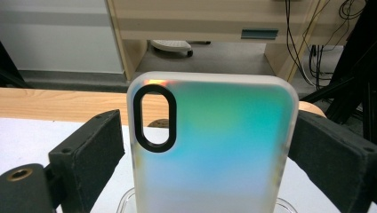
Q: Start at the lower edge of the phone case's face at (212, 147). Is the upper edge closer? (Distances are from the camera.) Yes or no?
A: yes
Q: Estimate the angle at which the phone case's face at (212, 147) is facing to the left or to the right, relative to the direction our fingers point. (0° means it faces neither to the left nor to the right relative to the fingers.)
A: left by 3°
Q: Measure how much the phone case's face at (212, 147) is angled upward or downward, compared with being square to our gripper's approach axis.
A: down by 5°
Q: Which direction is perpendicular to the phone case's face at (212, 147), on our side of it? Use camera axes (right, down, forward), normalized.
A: [-0.05, 0.39, -0.92]
